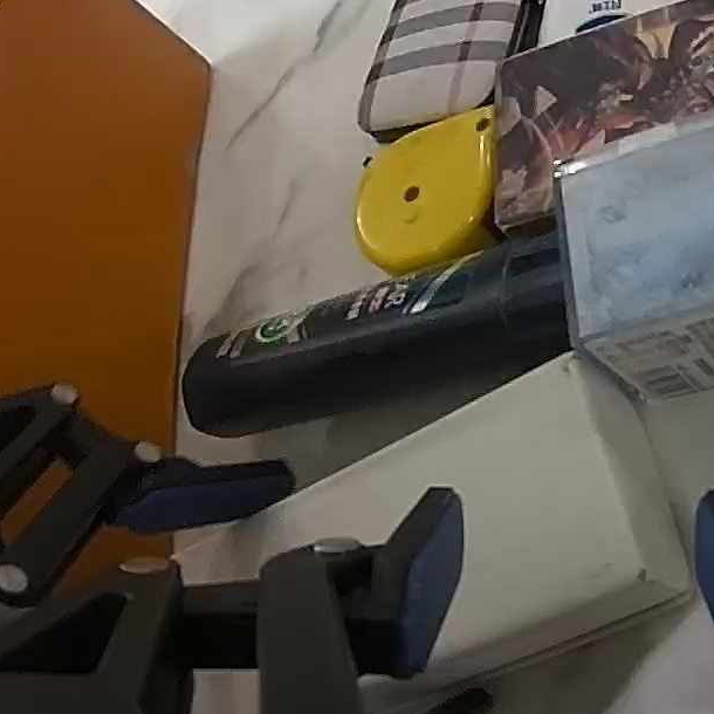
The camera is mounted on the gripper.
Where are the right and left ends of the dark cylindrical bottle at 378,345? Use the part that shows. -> 571,286 and 185,405
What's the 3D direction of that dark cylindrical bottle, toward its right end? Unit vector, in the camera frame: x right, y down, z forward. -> (0.77, -0.23, -0.59)
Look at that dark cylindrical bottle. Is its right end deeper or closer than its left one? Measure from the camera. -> closer
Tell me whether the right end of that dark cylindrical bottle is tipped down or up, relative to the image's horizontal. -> up
